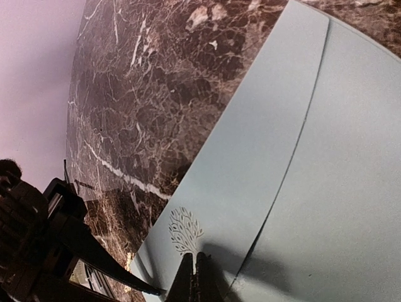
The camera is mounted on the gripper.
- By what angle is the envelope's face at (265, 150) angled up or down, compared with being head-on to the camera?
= 0°.
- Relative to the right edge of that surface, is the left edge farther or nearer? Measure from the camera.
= Farther.
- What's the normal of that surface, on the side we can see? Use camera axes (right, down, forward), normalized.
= [-0.75, 0.01, -0.67]
